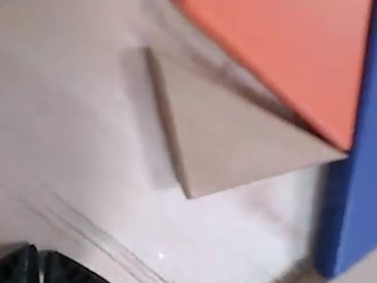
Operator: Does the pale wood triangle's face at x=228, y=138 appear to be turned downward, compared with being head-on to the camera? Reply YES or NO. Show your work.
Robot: Normal (right, down, forward): (0.20, 0.25, -0.95)
Result: YES
